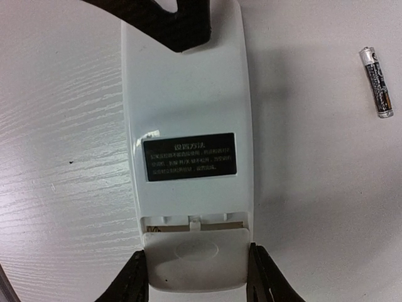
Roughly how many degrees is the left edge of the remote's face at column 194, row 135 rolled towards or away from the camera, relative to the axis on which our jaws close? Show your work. Normal (right, down, forward): (-0.01, 0.11, -0.99)
Line between the fingertips: (1.00, -0.02, 0.03)
Result: 2° away from the camera
